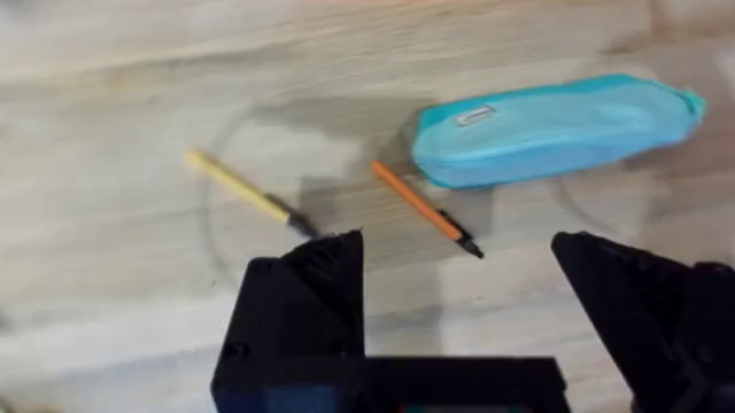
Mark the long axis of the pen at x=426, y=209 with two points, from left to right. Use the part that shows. x=371, y=163 and x=484, y=256
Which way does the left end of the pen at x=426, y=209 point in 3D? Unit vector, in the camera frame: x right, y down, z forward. (-0.77, -0.62, -0.13)
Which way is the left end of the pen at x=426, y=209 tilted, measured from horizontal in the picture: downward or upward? Upward
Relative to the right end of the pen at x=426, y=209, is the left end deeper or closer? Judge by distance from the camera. Closer
